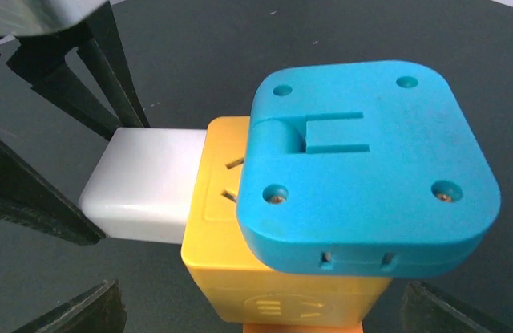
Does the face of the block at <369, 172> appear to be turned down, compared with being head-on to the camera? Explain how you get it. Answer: Normal (right, down, forward): (-0.15, -0.66, -0.74)
Result: no
